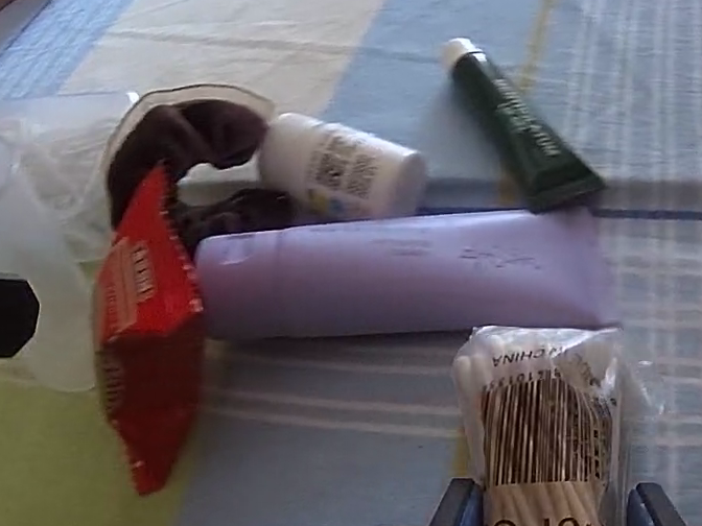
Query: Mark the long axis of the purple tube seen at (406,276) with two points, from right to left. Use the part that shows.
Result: (616,266) and (196,288)
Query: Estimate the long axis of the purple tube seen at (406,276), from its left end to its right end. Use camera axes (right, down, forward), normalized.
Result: (1.00, -0.05, 0.00)
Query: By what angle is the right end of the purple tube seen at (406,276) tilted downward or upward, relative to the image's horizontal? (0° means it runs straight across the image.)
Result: upward by 3°
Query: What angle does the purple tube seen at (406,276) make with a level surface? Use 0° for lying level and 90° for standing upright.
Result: 12°
